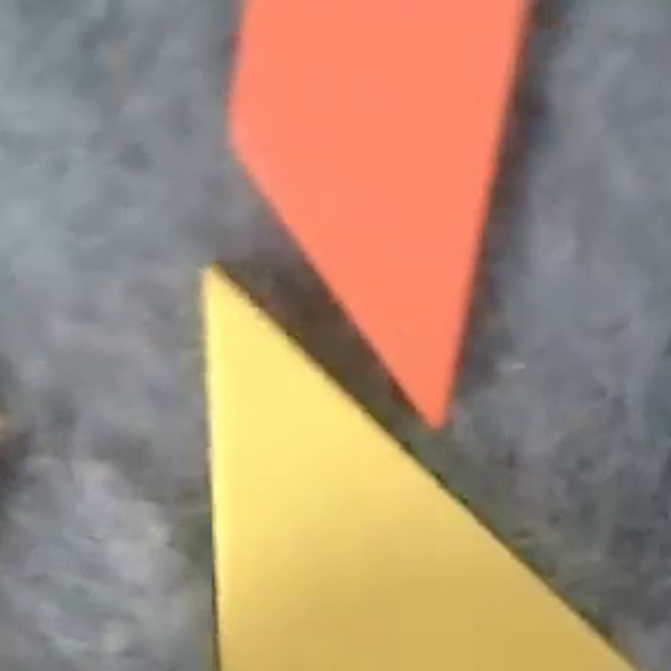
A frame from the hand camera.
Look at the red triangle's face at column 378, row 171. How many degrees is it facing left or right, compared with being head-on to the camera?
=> 12 degrees left.
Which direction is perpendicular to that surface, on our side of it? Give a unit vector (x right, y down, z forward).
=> (-0.24, 0.22, -0.95)
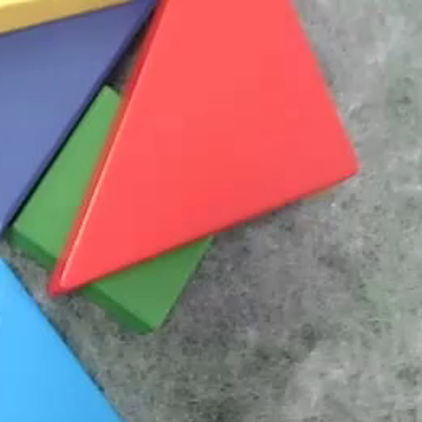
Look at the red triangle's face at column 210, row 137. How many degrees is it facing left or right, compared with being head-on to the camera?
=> 31 degrees right.
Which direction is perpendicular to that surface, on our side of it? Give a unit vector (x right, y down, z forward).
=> (0.48, -0.29, -0.83)
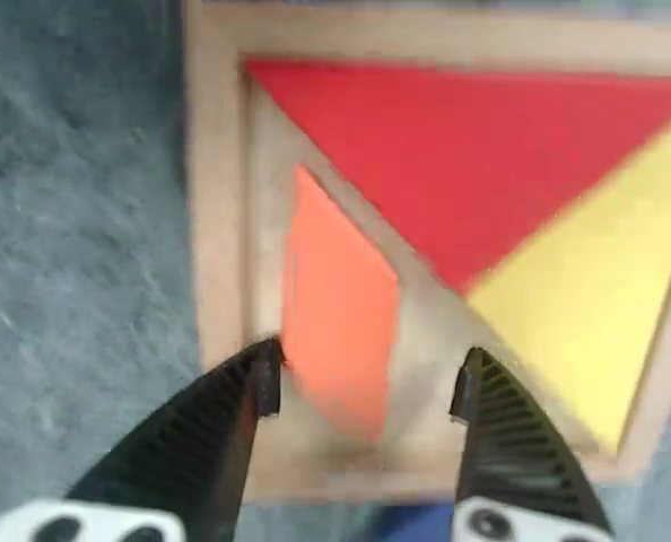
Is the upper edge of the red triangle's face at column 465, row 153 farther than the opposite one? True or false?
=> False.
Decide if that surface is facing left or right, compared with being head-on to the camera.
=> Right.
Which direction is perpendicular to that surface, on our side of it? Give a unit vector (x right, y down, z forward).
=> (0.17, 0.38, -0.91)
